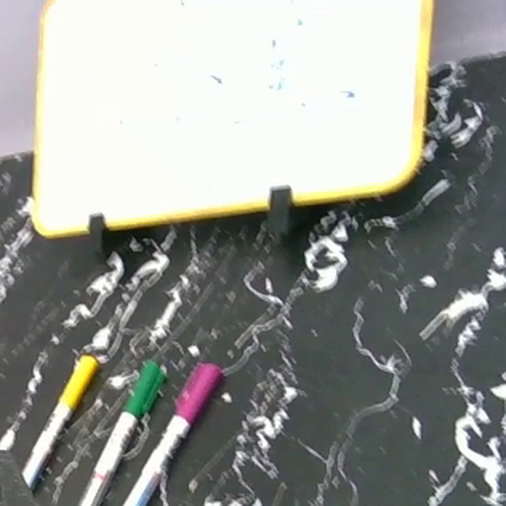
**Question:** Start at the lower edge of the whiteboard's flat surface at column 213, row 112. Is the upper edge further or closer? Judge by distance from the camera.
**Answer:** Further

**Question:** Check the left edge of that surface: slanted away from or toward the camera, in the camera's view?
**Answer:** Away from the camera

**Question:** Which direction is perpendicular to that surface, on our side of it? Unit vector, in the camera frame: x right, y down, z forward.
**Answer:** (-0.38, -0.19, -0.90)

